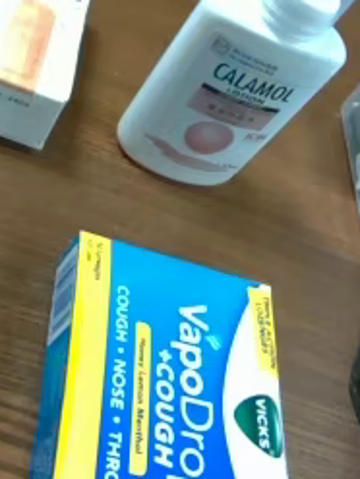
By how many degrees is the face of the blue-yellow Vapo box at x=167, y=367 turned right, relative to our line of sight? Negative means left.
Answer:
27
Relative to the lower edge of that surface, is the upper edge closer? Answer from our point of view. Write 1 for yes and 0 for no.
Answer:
0
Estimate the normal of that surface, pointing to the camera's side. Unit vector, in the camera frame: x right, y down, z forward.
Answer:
(0.43, -0.52, -0.74)
